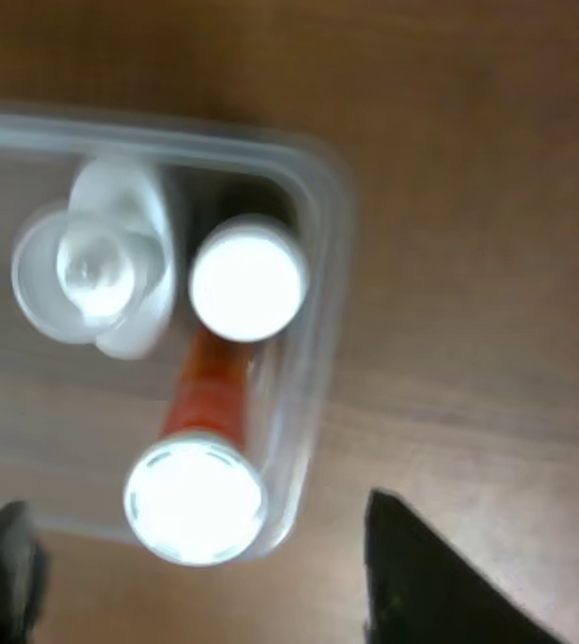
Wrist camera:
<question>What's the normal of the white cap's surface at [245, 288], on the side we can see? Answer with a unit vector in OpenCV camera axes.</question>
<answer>x=0.12, y=0.28, z=-0.95</answer>
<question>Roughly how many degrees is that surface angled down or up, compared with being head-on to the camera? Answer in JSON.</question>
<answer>{"direction": "down", "degrees": 13}</answer>
